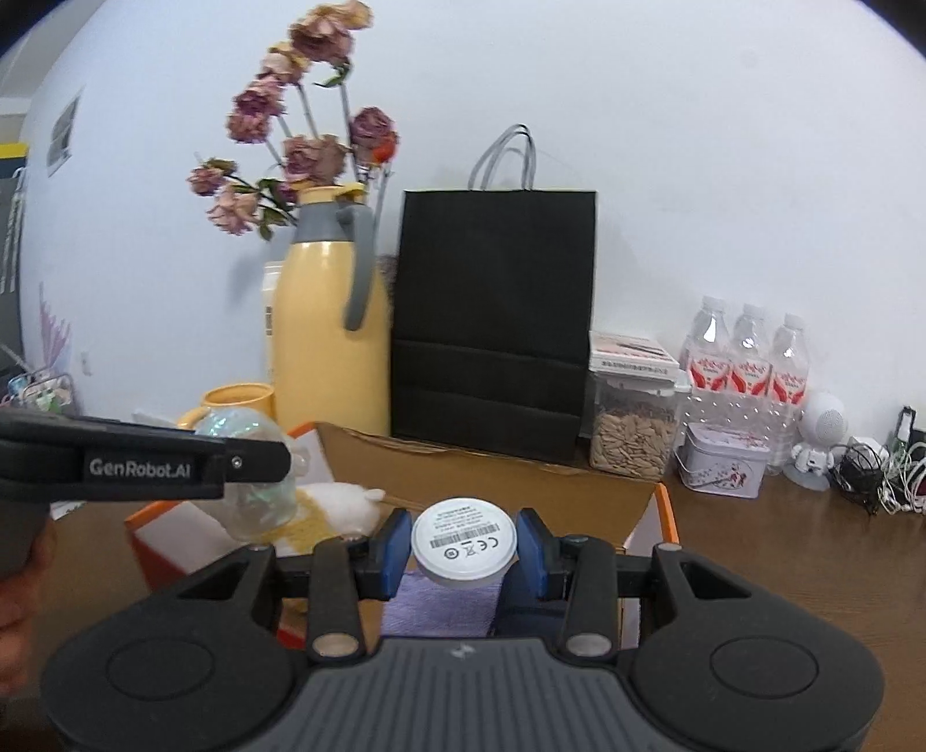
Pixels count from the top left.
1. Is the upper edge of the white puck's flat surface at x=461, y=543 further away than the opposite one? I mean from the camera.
yes
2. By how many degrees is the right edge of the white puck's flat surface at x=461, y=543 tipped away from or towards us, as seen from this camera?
away from us by 1 degree
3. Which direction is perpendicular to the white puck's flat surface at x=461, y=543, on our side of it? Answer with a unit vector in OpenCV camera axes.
[0.02, -0.88, -0.48]
